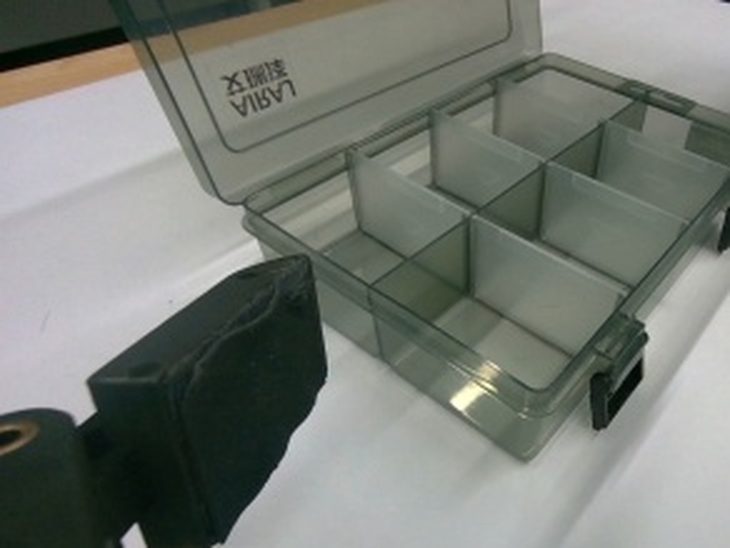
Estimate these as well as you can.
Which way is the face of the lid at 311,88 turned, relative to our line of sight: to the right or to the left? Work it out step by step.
Normal (right, down, forward): x=0.60, y=0.26, z=-0.76
Result: right

